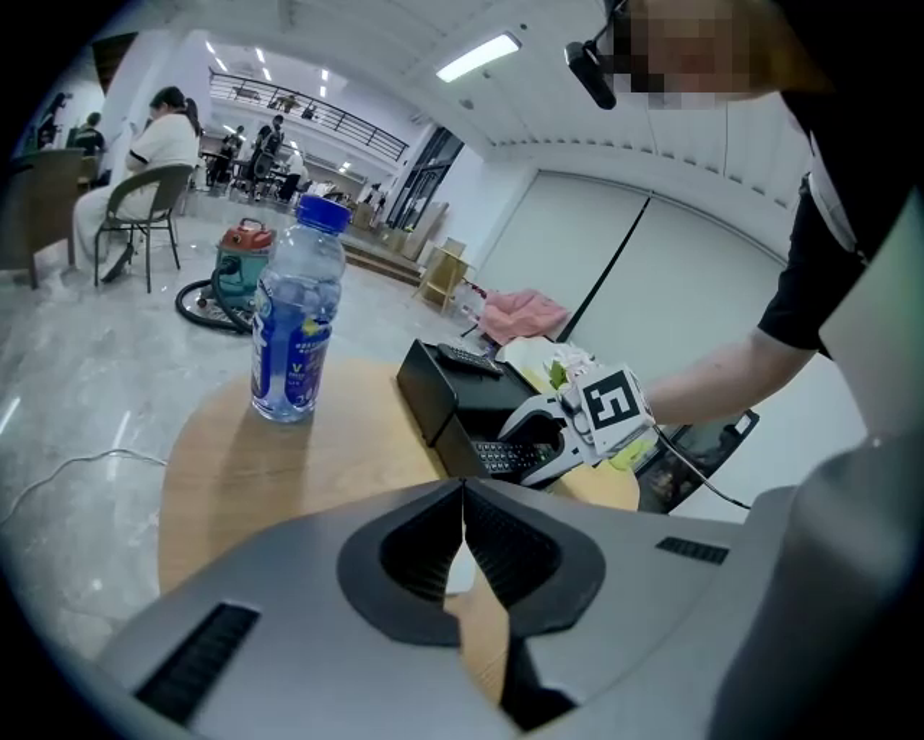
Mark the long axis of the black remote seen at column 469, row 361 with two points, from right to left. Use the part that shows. column 503, row 371 and column 436, row 352
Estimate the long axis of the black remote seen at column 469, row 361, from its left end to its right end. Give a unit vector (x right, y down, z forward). [0.71, 0.18, 0.68]
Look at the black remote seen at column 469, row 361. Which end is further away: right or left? right
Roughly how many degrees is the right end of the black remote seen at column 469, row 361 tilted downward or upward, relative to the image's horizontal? 16 degrees down
